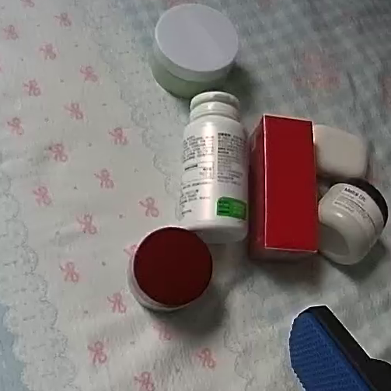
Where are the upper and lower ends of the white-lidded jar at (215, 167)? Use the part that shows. (217, 91) and (212, 242)
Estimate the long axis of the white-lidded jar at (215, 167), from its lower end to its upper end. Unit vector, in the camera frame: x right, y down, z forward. [0.05, -0.94, 0.34]
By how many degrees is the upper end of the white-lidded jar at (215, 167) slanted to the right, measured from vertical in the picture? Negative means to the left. 2
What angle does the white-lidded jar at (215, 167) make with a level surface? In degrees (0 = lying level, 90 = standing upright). 1°
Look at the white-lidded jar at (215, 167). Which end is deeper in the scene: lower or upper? upper
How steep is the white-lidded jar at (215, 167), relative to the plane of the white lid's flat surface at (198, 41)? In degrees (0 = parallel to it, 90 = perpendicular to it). 2°
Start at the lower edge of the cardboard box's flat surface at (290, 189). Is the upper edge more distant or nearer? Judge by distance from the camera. more distant
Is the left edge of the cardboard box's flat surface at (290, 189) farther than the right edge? no
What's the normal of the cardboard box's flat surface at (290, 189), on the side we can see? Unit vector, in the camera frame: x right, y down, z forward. [0.21, -0.31, -0.93]
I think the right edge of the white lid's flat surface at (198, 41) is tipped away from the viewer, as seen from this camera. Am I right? yes
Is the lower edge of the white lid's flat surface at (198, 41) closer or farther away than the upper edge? closer
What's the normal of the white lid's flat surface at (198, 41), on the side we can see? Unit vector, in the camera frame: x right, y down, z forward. [0.19, -0.29, -0.94]
